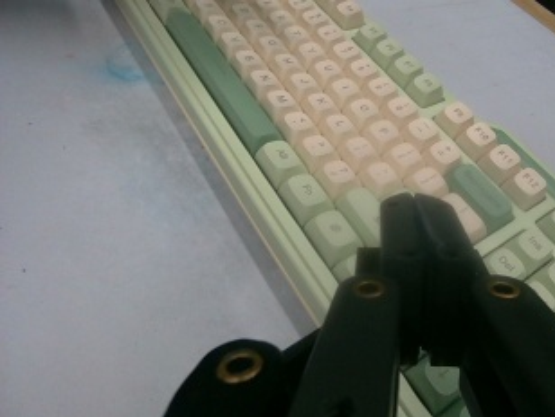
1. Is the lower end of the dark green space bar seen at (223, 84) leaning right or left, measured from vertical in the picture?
Right
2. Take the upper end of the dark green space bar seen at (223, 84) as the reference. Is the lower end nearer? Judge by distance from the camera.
Yes
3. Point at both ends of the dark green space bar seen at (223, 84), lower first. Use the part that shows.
(268, 146) and (170, 12)
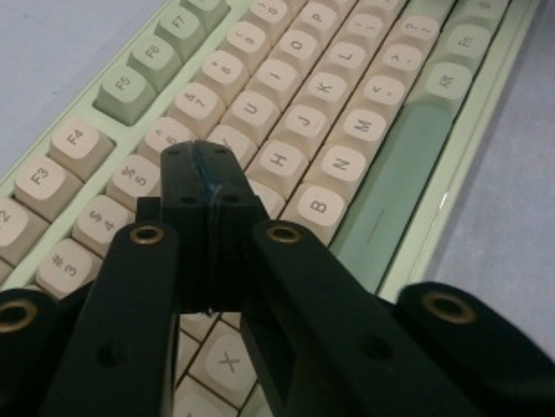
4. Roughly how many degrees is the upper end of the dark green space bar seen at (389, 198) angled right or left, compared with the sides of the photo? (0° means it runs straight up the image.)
Right by 26 degrees
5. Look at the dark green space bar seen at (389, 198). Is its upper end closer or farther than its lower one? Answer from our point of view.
Farther
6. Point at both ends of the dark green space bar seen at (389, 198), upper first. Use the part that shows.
(432, 106) and (348, 281)
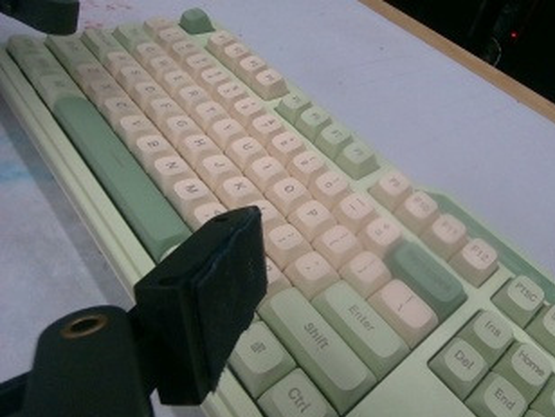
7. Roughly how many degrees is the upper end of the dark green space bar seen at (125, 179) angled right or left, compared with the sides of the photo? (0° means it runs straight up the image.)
Left by 37 degrees
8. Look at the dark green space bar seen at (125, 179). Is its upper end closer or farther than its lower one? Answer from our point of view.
Farther
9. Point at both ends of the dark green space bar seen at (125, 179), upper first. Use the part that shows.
(63, 97) and (177, 249)
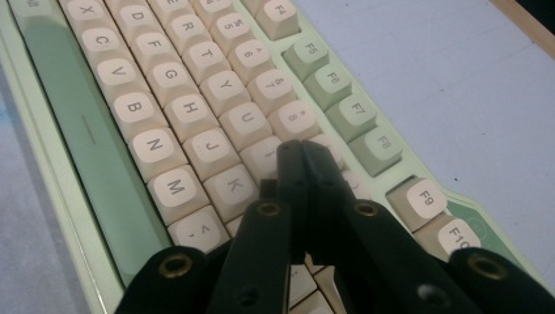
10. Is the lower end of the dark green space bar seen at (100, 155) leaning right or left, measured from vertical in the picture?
Right
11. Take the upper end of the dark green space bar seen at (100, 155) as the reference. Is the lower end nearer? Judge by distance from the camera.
Yes
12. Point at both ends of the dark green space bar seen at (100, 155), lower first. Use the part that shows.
(152, 269) and (38, 17)
